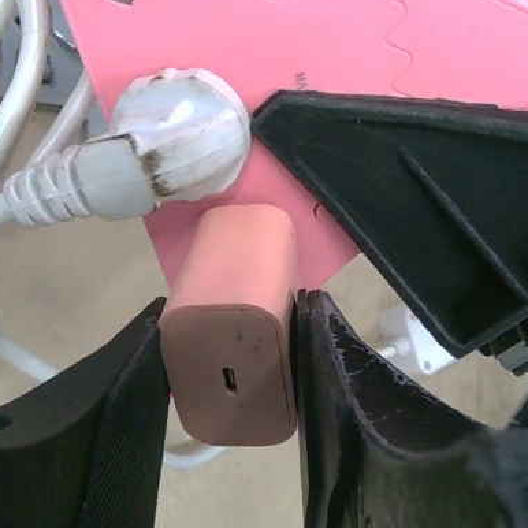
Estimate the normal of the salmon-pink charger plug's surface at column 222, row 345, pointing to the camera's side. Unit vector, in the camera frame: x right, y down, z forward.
x=-0.09, y=0.46, z=-0.88
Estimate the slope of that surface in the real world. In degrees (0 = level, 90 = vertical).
52 deg.
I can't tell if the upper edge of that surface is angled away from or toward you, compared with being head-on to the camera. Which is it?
Toward.
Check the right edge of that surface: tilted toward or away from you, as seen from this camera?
Toward.
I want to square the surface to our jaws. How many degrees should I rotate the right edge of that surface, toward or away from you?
Turn it away from me by 5 deg.
